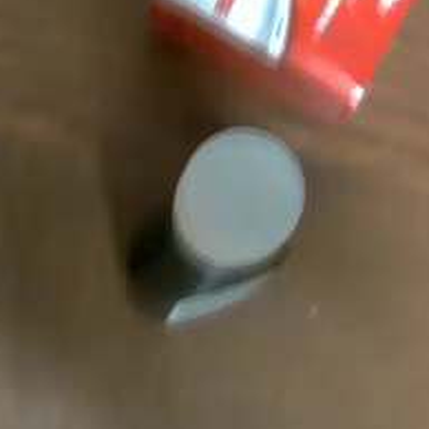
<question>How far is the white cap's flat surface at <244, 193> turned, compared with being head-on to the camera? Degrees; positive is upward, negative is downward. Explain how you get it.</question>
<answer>Normal (right, down, forward): [0.11, -0.17, -0.98]
Result: 11</answer>
